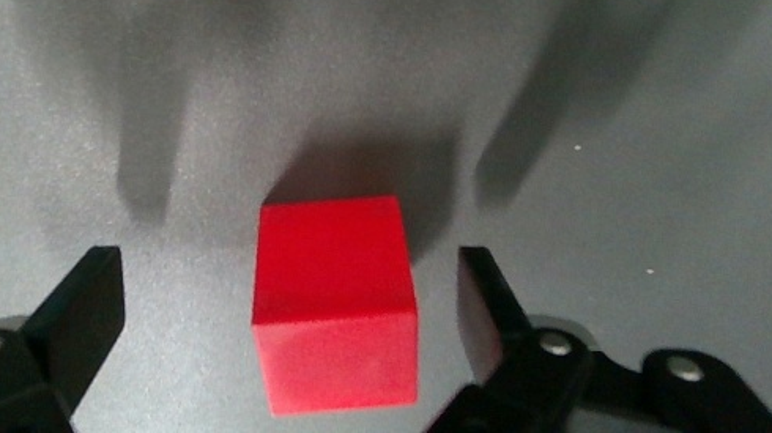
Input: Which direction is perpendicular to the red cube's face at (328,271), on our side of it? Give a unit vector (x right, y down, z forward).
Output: (-0.03, -0.70, -0.71)
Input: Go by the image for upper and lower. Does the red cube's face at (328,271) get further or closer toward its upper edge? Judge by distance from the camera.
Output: Further
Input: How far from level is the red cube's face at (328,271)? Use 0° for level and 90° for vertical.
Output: 89°
